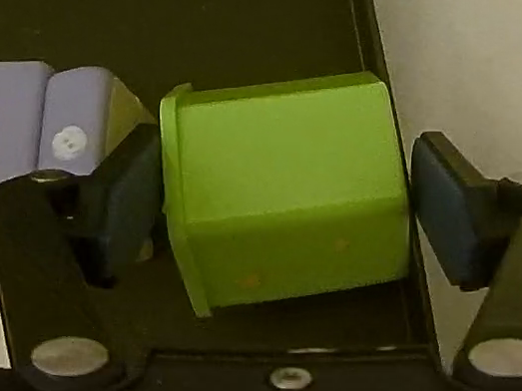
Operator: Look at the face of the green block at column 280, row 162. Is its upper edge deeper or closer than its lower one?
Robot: deeper
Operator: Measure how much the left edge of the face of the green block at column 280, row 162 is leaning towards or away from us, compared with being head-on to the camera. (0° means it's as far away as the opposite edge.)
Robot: 4° away
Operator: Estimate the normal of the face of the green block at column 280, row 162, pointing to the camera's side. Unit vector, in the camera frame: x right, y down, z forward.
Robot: (-0.08, -0.29, -0.95)
